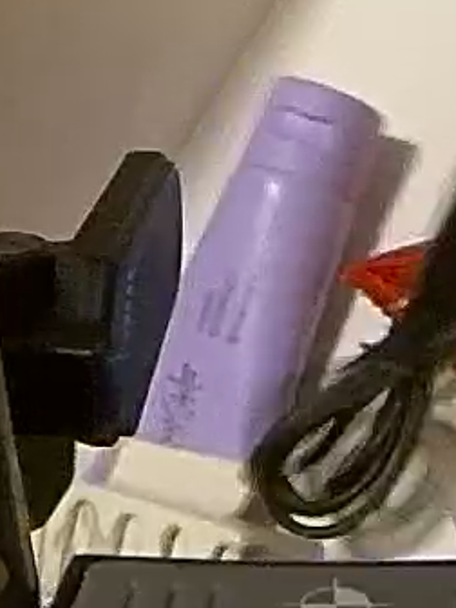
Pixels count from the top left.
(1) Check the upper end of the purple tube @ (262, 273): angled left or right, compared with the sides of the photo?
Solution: Right.
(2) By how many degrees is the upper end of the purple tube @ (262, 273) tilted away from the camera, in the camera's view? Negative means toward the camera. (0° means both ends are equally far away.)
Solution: 4
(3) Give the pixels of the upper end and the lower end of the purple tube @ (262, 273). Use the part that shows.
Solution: (330, 88) and (193, 456)
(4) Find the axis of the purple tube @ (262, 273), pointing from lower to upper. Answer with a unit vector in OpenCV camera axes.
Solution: [0.35, -0.94, 0.03]
